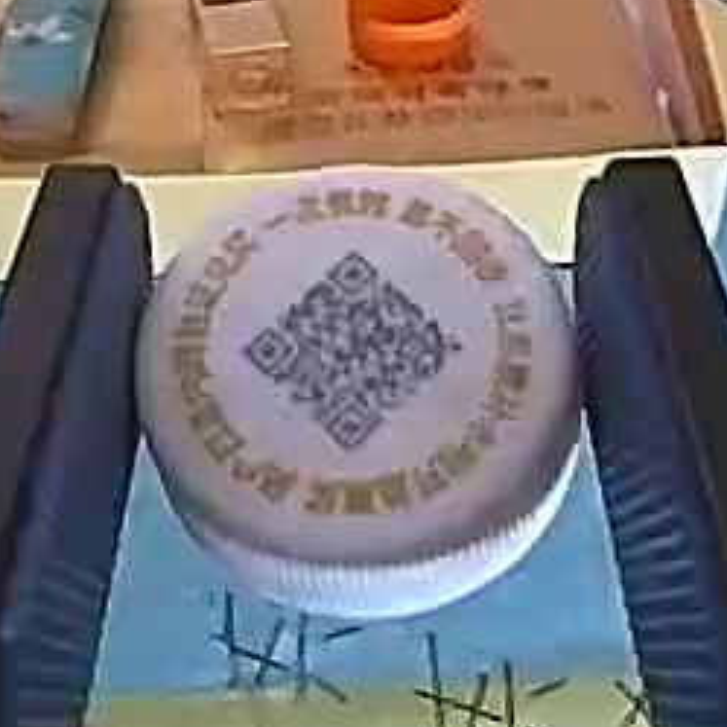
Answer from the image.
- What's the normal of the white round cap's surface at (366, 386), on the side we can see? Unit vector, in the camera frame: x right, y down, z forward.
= (-0.05, -0.35, -0.94)
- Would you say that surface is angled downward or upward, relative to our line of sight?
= Upward
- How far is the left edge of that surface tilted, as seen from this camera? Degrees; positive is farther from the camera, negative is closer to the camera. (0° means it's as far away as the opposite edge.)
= 3
